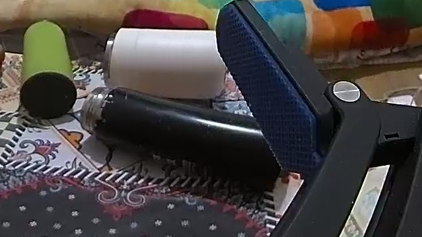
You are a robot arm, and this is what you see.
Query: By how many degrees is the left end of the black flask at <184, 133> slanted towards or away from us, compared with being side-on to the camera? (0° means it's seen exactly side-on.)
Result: Away from us by 7 degrees
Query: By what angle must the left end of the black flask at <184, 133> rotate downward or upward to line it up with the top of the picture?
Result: Turn it downward by 17 degrees
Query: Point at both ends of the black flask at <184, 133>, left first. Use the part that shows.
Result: <86, 99> and <284, 159>
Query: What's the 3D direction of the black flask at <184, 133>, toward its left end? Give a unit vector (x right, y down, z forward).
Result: (-0.95, -0.31, 0.08)
